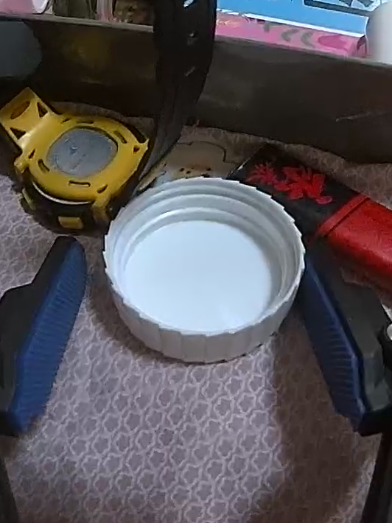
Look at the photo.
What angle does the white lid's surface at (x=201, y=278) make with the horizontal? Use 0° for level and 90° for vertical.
4 degrees
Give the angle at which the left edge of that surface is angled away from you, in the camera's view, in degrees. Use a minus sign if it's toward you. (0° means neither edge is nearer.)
1
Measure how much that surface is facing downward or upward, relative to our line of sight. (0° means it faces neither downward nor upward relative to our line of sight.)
25 degrees up
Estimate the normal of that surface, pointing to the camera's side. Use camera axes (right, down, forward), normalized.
(-0.03, -0.46, -0.89)
